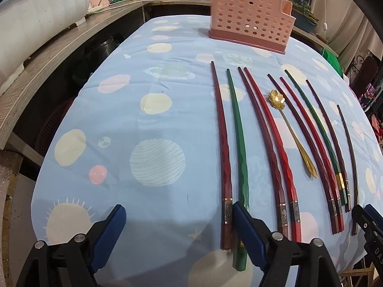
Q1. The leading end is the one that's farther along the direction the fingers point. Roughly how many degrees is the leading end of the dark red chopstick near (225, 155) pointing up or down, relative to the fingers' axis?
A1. 50 deg up

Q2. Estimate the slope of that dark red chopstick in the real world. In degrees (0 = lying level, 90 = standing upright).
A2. 0 deg

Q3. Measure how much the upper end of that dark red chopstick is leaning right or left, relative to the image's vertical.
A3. 4 deg left

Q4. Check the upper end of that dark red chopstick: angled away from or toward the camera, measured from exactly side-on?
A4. Away from the camera

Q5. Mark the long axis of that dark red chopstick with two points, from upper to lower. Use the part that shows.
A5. (211, 61) and (226, 250)

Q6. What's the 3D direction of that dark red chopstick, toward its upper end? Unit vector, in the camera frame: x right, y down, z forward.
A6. x=0.02, y=-0.85, z=0.52

